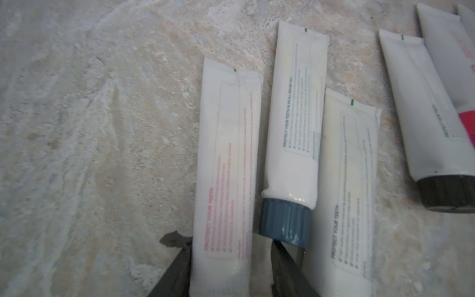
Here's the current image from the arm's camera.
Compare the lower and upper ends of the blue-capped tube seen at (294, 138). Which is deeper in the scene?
Upper.
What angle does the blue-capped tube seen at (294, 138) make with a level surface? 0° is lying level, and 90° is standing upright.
4 degrees.
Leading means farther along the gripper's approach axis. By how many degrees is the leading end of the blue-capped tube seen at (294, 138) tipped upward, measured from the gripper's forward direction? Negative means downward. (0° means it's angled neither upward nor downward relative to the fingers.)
42
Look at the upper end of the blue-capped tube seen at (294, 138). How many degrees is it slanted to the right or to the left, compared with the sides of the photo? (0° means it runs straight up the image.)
Right by 6 degrees.
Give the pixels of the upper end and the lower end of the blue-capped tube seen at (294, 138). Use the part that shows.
(307, 17) and (281, 248)
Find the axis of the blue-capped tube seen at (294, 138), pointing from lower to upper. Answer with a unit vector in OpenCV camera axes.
x=0.23, y=-0.91, z=0.36
